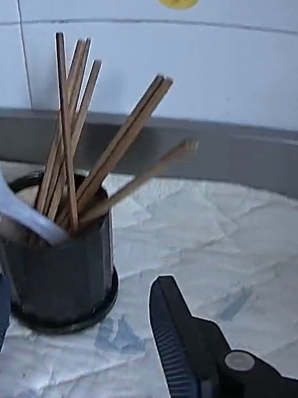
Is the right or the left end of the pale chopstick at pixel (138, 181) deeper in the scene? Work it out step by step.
Ends: right (195, 138); left (81, 224)
Axis, left to right (right, down, forward): [0.59, -0.40, -0.70]
Result: left
